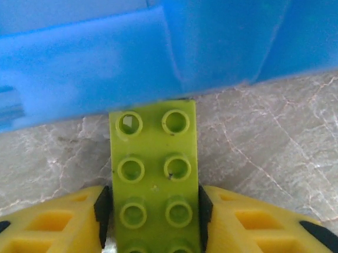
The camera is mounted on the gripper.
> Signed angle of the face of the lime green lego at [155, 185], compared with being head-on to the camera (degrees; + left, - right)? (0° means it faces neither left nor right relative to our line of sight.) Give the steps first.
Normal (right, down, forward): [0.06, 0.11, -0.99]
Result: 0
